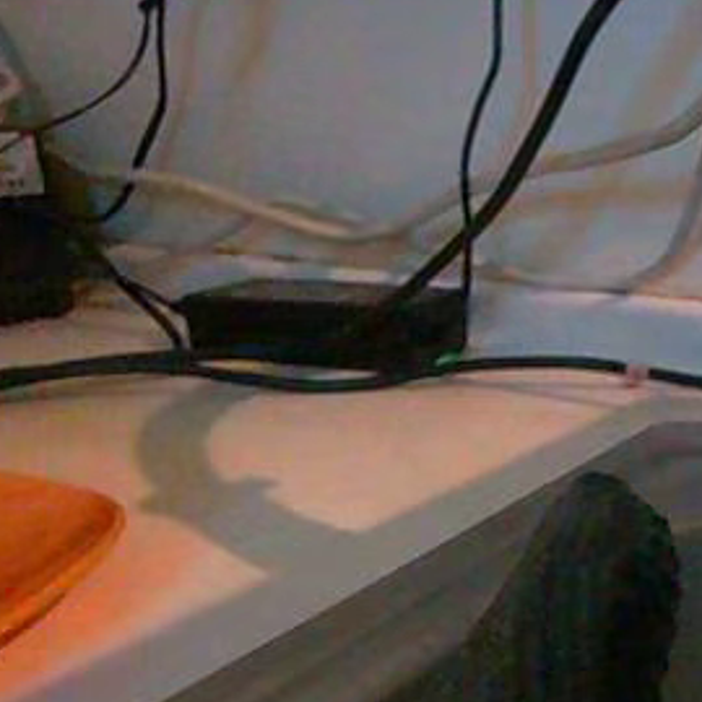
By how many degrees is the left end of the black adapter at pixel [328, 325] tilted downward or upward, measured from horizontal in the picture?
6° up
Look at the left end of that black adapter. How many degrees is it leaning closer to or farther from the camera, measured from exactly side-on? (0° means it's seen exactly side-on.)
36° farther
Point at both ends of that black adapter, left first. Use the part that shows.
[177, 308] and [466, 340]
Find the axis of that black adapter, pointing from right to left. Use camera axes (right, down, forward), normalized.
[-0.83, -0.09, 0.56]
